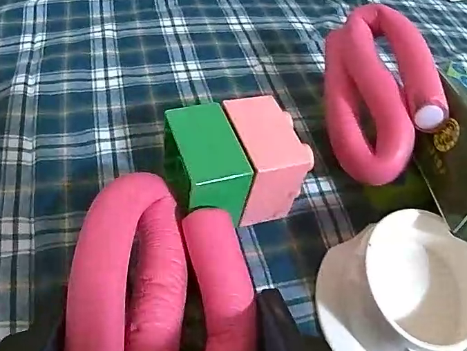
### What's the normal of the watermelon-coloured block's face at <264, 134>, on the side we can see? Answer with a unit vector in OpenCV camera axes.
[0.19, -0.59, -0.79]

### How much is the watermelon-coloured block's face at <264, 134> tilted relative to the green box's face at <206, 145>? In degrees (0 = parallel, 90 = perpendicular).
1°

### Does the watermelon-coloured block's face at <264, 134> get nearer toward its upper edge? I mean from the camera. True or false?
false

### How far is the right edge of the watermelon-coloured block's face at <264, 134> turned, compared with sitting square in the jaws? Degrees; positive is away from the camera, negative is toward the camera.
2

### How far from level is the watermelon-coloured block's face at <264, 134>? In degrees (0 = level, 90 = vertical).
2°

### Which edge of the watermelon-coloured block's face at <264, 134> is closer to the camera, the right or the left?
left

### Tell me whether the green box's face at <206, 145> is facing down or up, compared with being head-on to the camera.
up

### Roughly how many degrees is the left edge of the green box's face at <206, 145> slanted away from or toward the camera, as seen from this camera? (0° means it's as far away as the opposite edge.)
toward by 8°

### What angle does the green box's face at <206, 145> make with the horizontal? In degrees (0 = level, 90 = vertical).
1°

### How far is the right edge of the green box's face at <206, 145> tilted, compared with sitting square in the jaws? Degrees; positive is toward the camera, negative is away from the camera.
-1

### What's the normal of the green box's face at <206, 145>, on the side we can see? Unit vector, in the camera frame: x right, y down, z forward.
[0.16, -0.59, -0.79]

